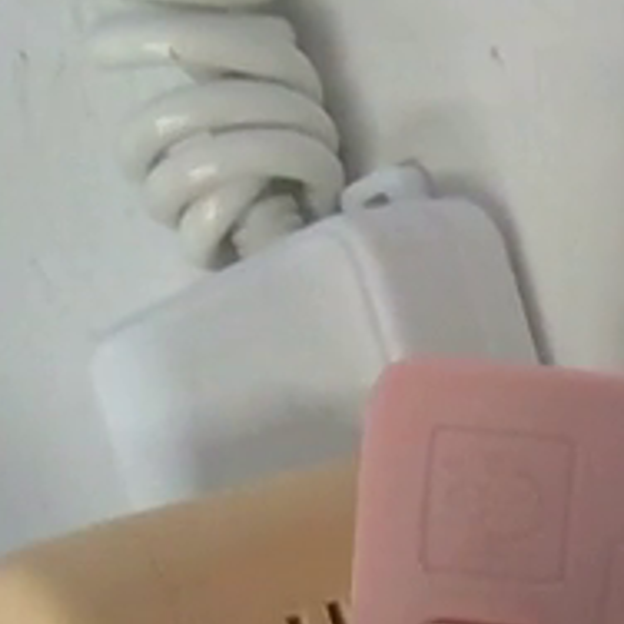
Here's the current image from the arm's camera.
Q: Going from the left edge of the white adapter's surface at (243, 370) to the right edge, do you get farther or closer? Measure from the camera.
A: closer
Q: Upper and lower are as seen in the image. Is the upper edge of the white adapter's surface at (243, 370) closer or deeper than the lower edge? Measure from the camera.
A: closer
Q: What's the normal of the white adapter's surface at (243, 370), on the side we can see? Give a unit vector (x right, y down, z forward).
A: x=-0.75, y=0.10, z=-0.65
